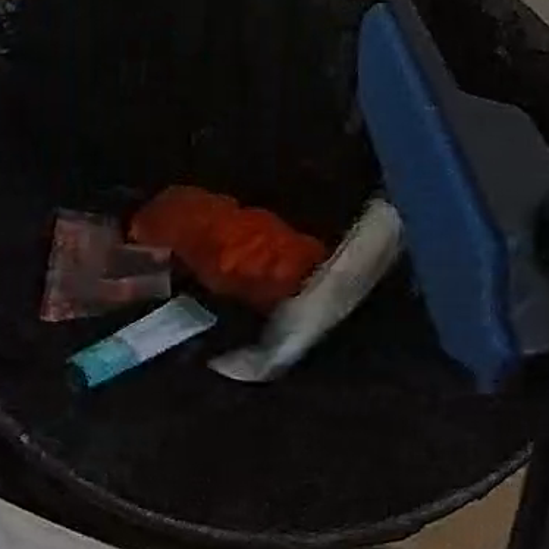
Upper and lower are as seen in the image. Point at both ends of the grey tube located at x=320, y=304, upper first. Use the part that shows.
x=400, y=213 and x=236, y=392
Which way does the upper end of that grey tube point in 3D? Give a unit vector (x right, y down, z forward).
(0.65, -0.71, 0.27)
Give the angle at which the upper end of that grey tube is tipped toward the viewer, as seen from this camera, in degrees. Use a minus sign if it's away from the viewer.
-17
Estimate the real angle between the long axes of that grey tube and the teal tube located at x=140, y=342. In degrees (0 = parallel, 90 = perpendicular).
27°
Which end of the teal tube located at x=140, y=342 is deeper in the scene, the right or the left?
the right end
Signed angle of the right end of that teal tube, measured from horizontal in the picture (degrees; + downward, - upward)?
-27
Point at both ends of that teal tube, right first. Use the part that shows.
x=209, y=305 and x=71, y=377
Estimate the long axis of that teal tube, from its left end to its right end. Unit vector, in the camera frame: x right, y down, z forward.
(0.65, -0.41, 0.64)
